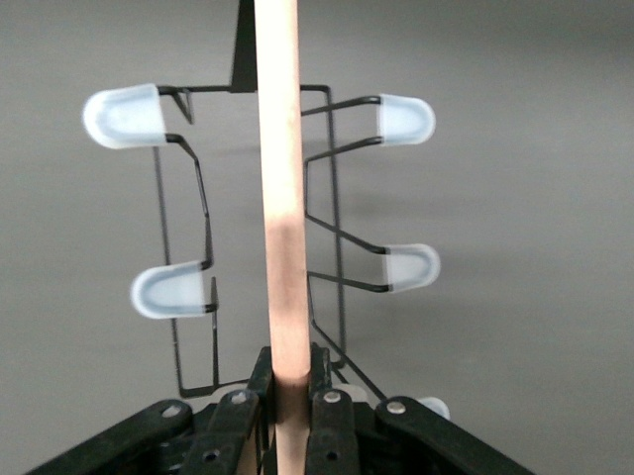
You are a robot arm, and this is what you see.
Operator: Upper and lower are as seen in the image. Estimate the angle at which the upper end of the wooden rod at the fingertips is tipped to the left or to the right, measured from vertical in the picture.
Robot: left by 3°
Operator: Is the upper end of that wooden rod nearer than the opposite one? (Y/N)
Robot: Y
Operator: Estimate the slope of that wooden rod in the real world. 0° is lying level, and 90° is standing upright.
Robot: 2°
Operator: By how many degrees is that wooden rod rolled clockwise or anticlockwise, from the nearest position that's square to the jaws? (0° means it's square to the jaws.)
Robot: anticlockwise by 1°
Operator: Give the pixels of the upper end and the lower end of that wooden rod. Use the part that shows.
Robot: (271, 0) and (297, 474)
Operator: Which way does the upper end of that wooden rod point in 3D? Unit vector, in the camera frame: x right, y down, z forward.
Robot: (-0.04, -0.98, -0.19)
